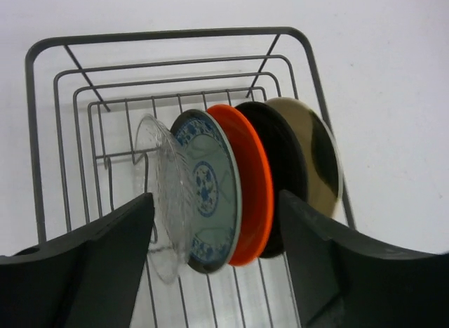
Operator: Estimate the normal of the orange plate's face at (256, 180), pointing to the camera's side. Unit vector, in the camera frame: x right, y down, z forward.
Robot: x=-0.82, y=0.07, z=-0.56
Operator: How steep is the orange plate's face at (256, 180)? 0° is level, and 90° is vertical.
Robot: 68°
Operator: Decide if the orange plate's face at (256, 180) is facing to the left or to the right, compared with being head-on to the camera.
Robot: To the left
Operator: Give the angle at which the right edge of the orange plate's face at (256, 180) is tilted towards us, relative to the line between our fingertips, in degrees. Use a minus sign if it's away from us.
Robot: 55
